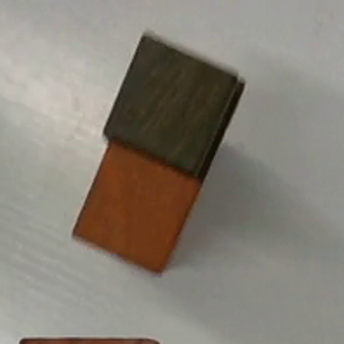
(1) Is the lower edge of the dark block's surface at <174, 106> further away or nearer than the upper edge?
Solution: nearer
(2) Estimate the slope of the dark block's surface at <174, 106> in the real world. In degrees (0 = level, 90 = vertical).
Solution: 3°
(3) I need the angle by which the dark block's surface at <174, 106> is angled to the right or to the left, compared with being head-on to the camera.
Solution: 1° left
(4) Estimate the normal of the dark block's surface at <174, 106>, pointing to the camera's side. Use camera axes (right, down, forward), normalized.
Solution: (-0.02, -0.08, -1.00)
